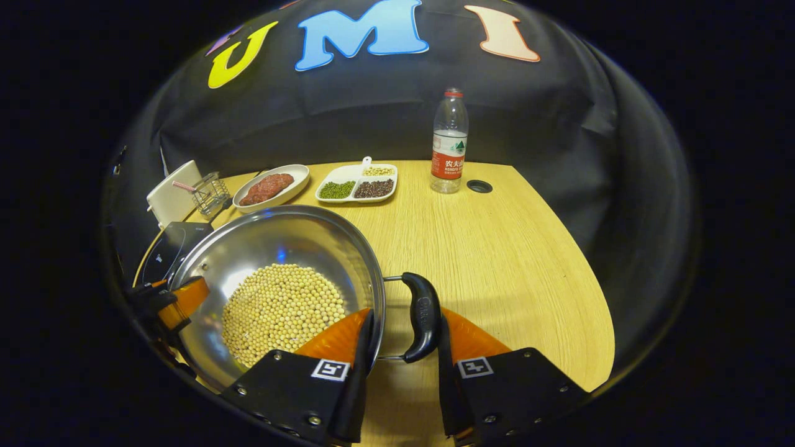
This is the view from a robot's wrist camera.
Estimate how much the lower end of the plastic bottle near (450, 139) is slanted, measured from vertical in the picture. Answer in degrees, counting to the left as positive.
5

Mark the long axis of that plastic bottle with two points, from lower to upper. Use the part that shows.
(443, 192) and (453, 87)

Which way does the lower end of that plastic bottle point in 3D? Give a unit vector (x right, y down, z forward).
(-0.01, 0.83, 0.55)

